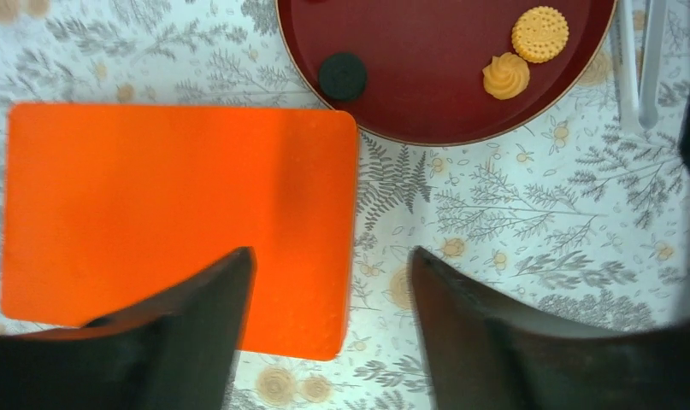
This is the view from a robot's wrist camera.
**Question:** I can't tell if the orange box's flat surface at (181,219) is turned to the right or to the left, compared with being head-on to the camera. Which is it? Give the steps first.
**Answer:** Normal (right, down, forward): x=-0.10, y=-0.01, z=-0.99
Result: left

